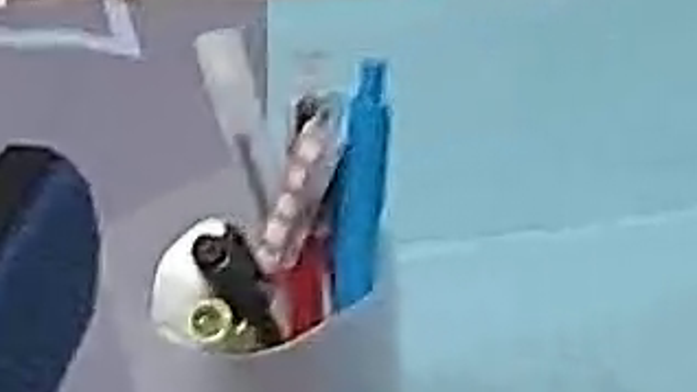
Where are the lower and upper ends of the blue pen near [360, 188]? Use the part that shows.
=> [350, 315] and [370, 60]
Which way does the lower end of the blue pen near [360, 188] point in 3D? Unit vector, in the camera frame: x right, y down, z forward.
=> x=-0.08, y=0.96, z=0.25
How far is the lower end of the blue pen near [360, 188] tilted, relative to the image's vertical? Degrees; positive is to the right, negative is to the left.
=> -5
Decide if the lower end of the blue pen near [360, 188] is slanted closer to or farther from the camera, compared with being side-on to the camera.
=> farther
